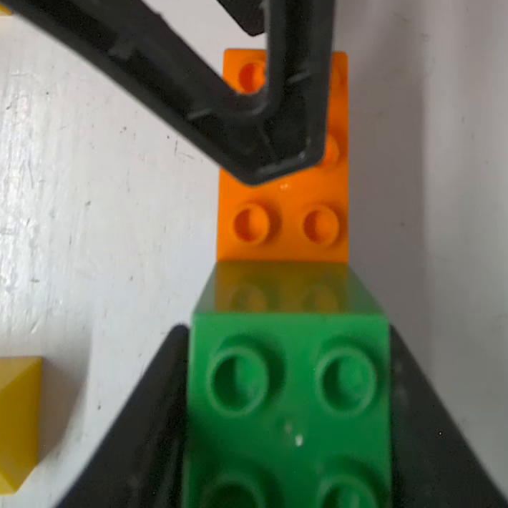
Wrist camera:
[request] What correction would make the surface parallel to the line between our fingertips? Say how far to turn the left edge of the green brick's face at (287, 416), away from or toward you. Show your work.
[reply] Normal (right, down, forward): [-0.04, 0.13, -0.99]
Line between the fingertips: [1.00, 0.02, -0.05]
Result: 0 degrees
